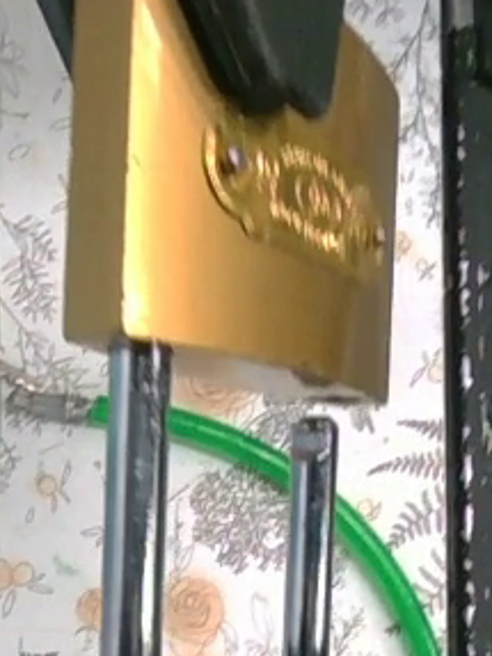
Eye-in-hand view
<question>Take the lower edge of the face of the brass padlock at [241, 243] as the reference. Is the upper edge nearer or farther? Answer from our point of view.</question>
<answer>farther</answer>
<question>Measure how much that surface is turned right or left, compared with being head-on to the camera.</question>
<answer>49° right</answer>
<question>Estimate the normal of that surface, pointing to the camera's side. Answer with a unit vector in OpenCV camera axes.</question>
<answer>x=0.75, y=-0.09, z=-0.66</answer>
